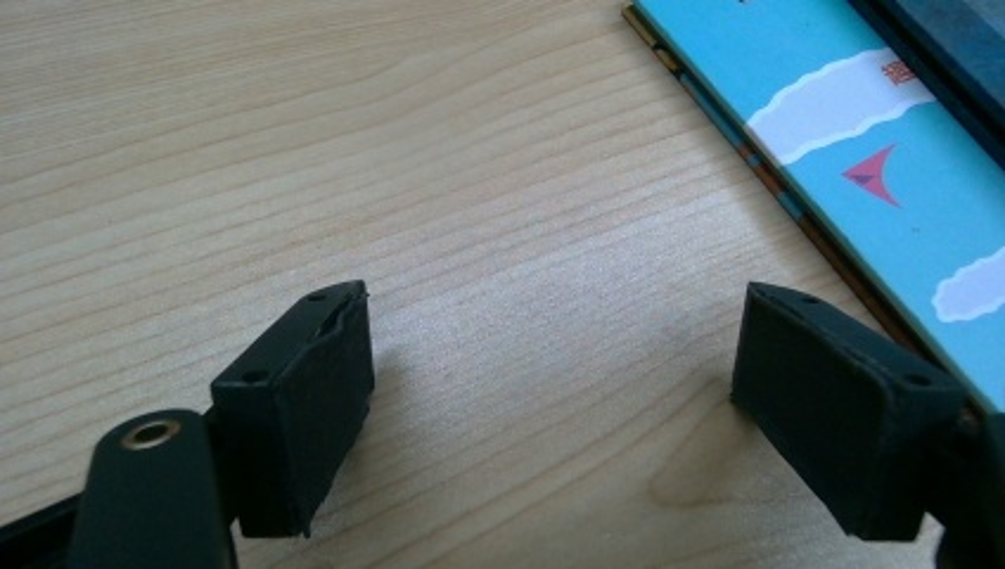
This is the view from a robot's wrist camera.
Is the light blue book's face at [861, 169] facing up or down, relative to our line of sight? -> Up.
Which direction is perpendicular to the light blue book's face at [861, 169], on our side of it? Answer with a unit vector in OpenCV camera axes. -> (-0.18, -0.40, -0.90)
